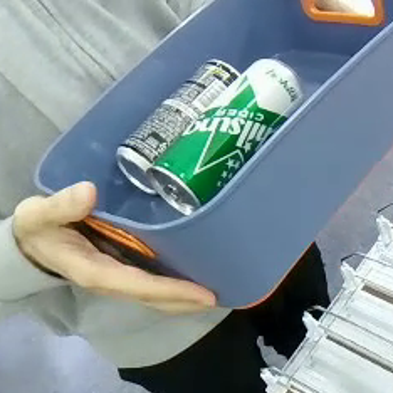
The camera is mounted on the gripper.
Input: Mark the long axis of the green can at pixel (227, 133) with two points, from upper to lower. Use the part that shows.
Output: (292, 70) and (164, 199)
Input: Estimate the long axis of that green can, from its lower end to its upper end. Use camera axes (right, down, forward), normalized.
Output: (0.64, -0.71, 0.29)
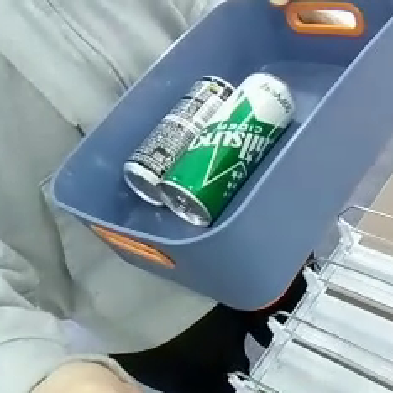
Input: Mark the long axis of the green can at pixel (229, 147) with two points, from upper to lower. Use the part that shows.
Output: (281, 81) and (178, 215)
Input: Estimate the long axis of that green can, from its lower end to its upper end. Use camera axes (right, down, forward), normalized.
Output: (0.55, -0.75, 0.36)
